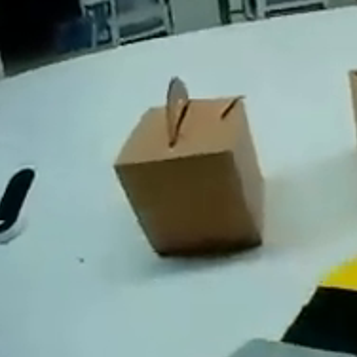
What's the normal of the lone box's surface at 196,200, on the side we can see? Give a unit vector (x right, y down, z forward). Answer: (-0.19, 0.56, -0.81)
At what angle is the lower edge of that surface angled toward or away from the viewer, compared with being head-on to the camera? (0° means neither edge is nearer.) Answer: 37 degrees away from the viewer
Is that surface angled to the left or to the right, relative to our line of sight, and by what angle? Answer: 10 degrees to the left
